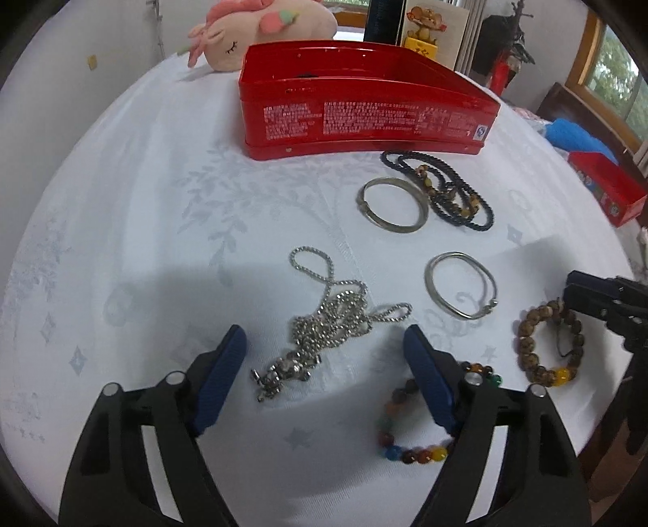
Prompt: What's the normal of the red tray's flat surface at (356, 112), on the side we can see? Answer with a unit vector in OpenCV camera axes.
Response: (0.22, 0.83, -0.51)

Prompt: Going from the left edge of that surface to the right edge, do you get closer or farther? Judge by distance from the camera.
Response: farther

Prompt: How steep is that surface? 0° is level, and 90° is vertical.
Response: 89°

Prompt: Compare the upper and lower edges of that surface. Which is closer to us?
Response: the upper edge

